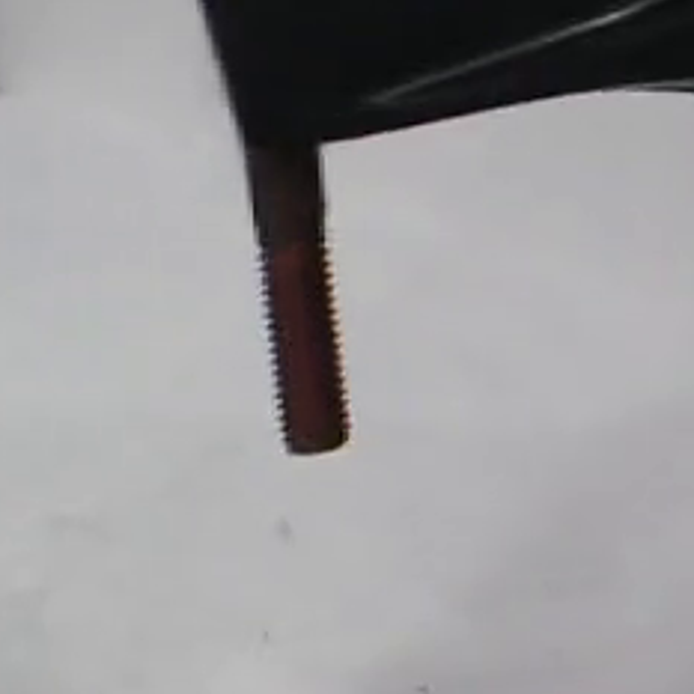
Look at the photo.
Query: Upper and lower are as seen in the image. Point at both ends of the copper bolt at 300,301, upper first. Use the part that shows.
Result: 279,144 and 321,450
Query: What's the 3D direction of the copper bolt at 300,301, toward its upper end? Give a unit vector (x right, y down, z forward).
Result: [-0.13, -0.94, -0.33]
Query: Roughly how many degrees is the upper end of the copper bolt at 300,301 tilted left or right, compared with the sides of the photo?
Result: Left by 8°.
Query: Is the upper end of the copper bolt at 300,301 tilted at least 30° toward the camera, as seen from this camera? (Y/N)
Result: N
